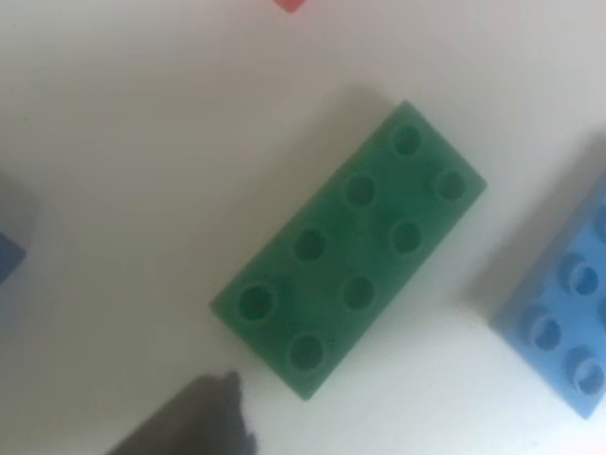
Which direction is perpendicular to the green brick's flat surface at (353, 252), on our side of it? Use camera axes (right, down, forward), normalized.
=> (0.01, 0.02, -1.00)
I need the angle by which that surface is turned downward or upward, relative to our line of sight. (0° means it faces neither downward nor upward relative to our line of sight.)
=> downward by 3 degrees
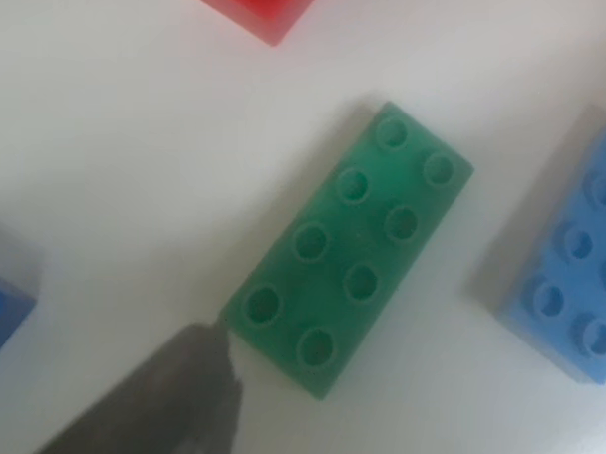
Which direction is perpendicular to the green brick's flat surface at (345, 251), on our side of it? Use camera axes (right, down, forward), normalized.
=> (-0.01, -0.16, -0.99)
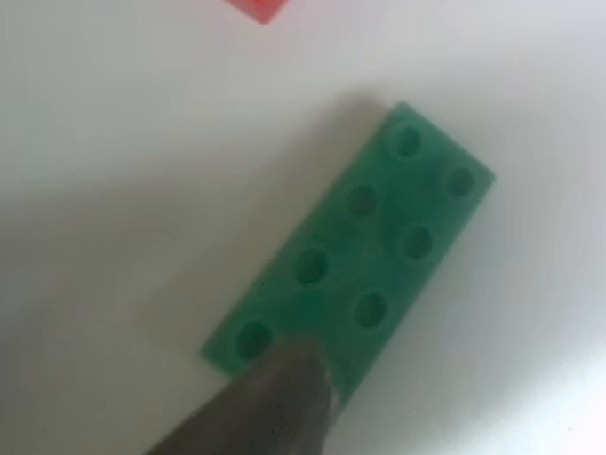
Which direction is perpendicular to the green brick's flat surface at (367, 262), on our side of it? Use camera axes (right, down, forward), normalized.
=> (0.01, -0.03, -1.00)
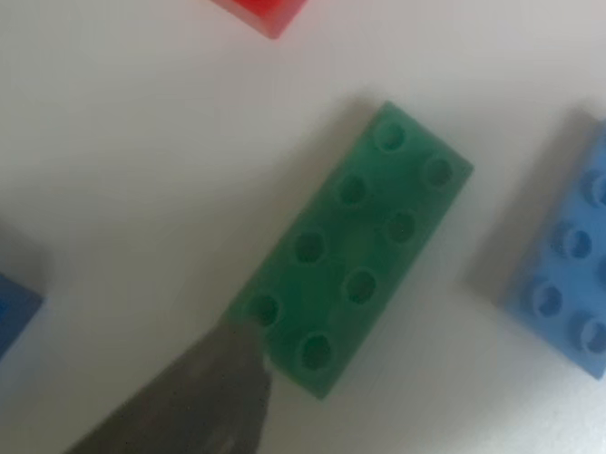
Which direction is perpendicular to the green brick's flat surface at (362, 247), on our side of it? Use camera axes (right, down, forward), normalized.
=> (-0.05, -0.04, -1.00)
